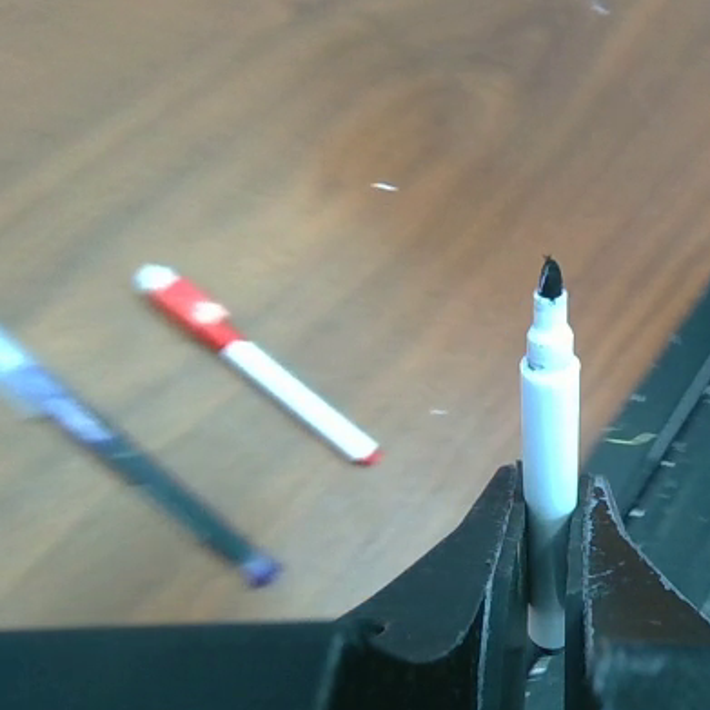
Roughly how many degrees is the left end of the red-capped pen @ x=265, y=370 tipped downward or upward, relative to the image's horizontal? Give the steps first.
Ends: left x=140, y=268; right x=376, y=461
Result: Up by 39°

